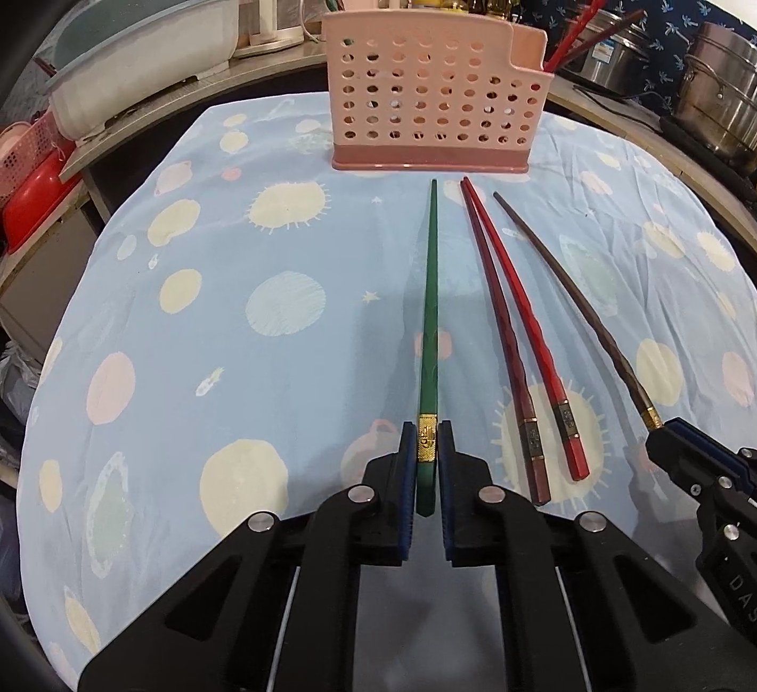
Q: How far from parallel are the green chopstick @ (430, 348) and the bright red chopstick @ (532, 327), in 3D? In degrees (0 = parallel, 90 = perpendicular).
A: 13°
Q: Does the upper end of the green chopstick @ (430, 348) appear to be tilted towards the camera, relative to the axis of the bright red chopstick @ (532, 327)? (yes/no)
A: no
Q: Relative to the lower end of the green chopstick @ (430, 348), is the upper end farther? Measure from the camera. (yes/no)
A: yes
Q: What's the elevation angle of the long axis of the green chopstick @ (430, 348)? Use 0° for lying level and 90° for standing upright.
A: 7°
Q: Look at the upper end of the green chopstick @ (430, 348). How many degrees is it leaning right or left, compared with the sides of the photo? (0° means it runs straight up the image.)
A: 2° right
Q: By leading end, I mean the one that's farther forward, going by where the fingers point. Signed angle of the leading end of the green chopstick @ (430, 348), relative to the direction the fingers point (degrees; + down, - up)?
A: -37
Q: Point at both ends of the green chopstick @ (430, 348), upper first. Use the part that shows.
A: (434, 179) and (424, 516)
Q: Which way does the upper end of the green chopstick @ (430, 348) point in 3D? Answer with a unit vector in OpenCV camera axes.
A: [0.12, -0.79, 0.60]
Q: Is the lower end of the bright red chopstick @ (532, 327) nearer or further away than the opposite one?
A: nearer
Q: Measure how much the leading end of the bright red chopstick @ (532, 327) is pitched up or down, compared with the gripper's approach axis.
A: 44° up
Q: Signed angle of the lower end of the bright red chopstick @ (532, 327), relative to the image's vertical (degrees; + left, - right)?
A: -21
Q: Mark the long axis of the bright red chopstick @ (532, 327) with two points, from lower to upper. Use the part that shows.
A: (582, 480) and (466, 179)
